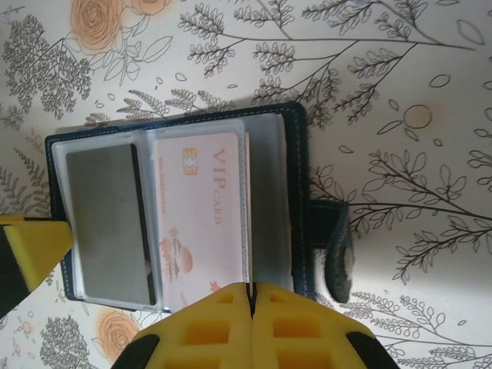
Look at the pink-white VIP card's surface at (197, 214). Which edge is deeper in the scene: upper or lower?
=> lower
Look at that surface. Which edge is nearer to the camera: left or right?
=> right
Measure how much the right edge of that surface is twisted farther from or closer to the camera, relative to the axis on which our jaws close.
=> closer by 28 degrees
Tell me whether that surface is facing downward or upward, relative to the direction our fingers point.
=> up
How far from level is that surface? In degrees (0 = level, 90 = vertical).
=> 5 degrees
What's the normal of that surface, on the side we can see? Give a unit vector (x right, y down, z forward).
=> (-0.48, 0.07, -0.88)
